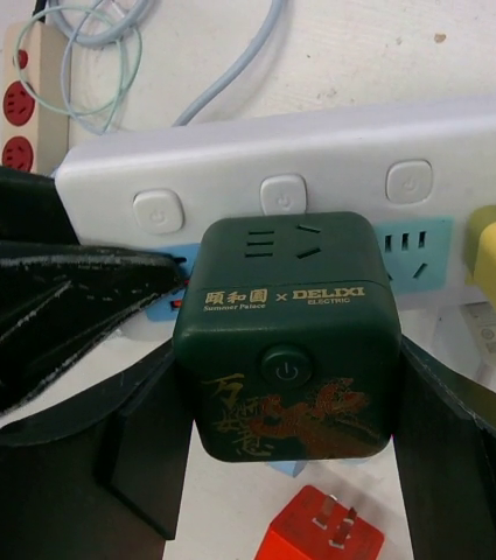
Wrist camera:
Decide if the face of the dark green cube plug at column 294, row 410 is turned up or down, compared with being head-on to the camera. down
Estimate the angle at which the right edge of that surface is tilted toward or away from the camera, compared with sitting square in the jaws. 0°
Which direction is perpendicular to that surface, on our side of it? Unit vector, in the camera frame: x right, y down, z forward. x=-0.10, y=0.46, z=-0.88
